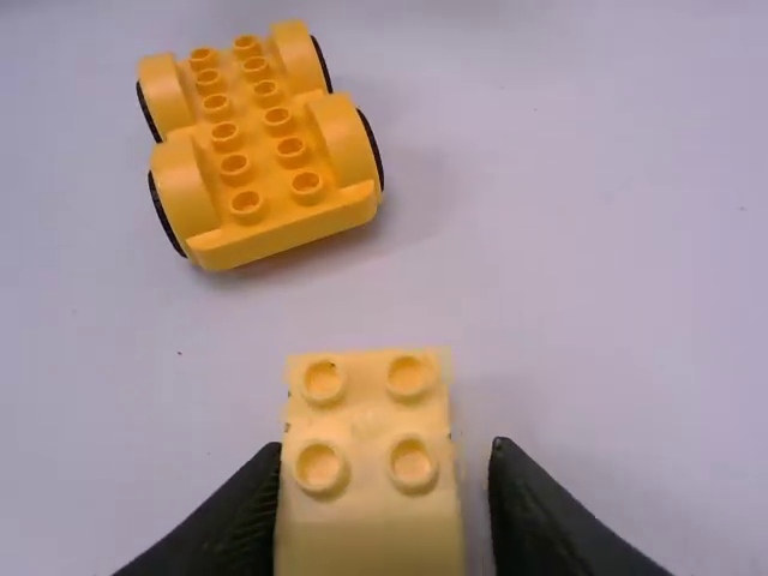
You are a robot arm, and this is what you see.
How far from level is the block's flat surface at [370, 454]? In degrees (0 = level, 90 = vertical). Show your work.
Normal (right, down, forward): [-0.02, -0.55, -0.84]
Up: [-0.08, -0.57, -0.81]
Result: 4 deg

